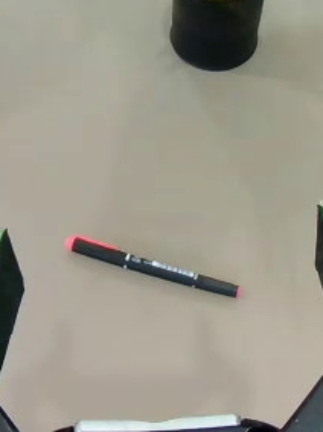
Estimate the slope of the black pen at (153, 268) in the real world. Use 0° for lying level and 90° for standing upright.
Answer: 0 degrees.
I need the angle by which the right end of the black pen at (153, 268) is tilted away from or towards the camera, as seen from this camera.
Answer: 6 degrees towards.
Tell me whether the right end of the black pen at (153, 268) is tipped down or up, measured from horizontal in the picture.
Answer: Down.
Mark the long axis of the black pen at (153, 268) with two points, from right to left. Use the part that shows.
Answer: (240, 293) and (67, 240)
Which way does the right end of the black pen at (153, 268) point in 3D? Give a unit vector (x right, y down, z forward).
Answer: (0.95, 0.28, -0.11)
